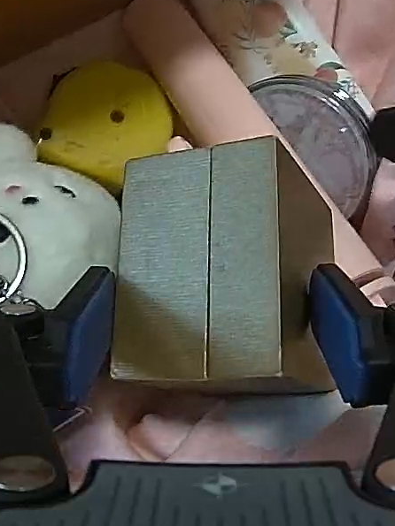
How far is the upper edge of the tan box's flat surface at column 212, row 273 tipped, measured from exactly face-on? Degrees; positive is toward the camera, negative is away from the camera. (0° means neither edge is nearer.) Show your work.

Normal (right, down, forward): [-0.36, -0.29, -0.89]
Result: -17

